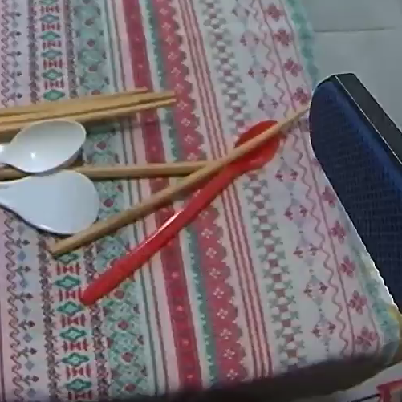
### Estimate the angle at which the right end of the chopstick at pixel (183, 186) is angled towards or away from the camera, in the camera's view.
away by 21 degrees

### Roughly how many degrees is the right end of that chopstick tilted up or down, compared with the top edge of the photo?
up by 30 degrees

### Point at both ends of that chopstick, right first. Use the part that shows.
(308, 107) and (51, 253)

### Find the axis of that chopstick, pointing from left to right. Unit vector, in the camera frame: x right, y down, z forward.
[0.80, -0.49, 0.35]

